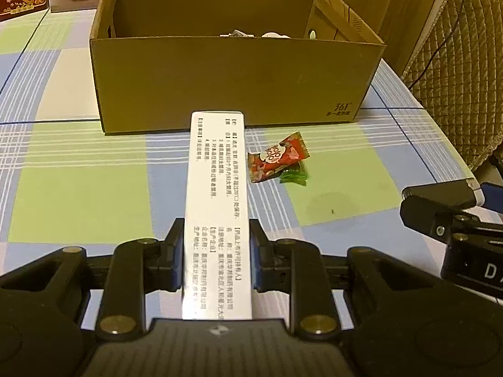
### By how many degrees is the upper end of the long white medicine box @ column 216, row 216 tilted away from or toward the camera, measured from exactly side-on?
away from the camera by 28°

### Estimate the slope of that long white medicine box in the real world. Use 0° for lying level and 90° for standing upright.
6°

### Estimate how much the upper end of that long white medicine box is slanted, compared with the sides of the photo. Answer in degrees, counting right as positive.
-1

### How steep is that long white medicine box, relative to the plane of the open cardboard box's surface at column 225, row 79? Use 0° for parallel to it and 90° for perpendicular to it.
80°

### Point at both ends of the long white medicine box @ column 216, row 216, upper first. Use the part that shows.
column 214, row 111 and column 218, row 320

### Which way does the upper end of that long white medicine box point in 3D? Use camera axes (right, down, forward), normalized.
x=-0.07, y=-0.87, z=0.49

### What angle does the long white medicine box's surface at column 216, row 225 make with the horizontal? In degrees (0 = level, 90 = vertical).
8°

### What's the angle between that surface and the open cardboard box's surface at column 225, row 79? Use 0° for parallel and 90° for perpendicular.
86°

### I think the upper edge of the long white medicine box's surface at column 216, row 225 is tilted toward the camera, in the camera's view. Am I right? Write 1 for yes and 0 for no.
0

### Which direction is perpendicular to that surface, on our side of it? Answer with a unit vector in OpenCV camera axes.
x=0.11, y=-0.50, z=-0.86

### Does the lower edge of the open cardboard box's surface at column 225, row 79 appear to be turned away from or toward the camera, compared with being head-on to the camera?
away from the camera

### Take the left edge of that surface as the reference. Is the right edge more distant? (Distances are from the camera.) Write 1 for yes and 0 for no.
1

